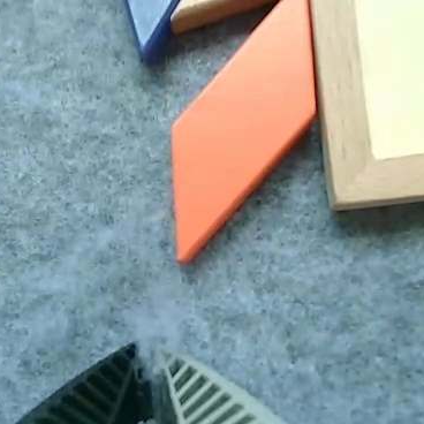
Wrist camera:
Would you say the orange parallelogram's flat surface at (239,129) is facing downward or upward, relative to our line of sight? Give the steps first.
Normal (right, down, forward): (-0.06, -0.19, -0.98)
Result: Up
